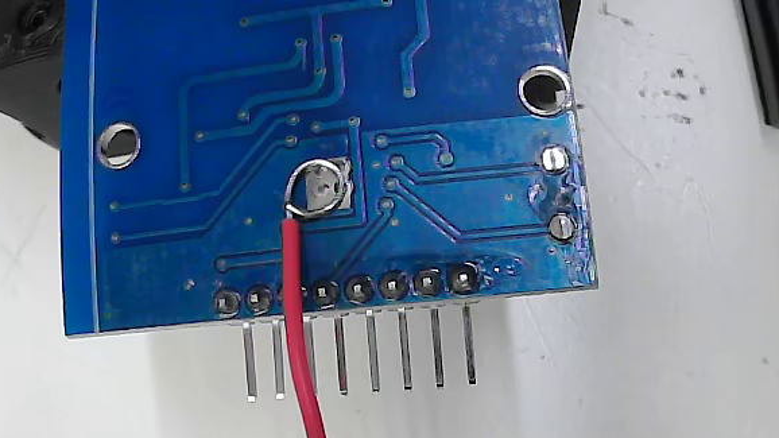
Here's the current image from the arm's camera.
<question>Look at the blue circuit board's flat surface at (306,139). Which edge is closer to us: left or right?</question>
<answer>the right edge</answer>
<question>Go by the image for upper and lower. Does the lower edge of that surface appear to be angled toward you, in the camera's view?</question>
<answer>yes</answer>
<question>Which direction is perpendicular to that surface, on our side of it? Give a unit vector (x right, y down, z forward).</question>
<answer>[-0.12, -0.17, -0.98]</answer>
